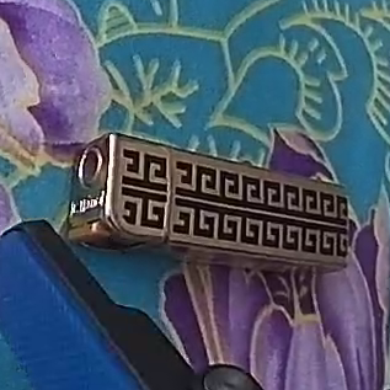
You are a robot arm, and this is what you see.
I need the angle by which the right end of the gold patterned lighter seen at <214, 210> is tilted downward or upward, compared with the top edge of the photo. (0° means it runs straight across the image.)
Down by 10 deg

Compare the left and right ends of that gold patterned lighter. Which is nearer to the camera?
Left

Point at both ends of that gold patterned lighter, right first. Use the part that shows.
<354, 235> and <72, 183>

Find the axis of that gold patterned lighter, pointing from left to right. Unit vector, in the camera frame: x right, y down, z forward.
(0.77, 0.17, 0.62)

